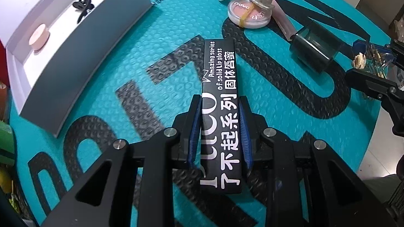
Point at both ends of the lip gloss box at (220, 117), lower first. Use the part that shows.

(222, 194) and (219, 39)

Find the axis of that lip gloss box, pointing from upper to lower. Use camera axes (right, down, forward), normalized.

(-0.03, 0.96, -0.28)

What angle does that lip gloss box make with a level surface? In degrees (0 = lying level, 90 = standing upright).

0 deg

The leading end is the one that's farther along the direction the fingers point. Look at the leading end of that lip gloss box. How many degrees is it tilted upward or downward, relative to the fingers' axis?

upward by 39 deg

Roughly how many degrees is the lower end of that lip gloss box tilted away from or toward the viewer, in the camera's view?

toward the viewer by 18 deg

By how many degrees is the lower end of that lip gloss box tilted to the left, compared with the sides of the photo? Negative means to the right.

-1

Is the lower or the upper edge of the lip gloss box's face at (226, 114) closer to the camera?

the lower edge

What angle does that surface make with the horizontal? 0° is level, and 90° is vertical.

2 deg

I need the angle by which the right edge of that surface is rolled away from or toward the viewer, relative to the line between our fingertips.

toward the viewer by 2 deg

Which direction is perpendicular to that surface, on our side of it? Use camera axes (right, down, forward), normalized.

(-0.10, -0.28, -0.95)

